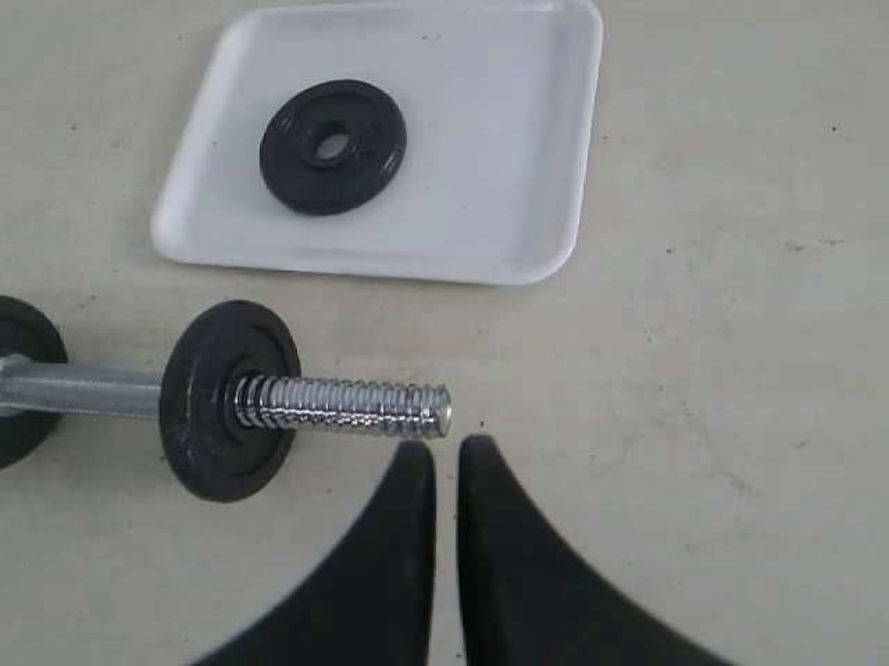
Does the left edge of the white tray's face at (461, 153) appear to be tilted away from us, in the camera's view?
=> Yes.
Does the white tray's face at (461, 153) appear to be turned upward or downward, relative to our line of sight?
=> Upward.
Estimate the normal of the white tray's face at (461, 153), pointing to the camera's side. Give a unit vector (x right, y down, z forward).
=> (-0.24, -0.34, -0.91)
